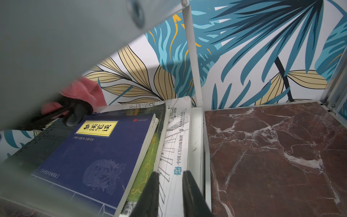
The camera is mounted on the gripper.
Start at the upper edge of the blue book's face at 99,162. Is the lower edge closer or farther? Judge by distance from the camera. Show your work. Normal (right, down, forward): (-0.27, -0.72, -0.64)
Result: Closer
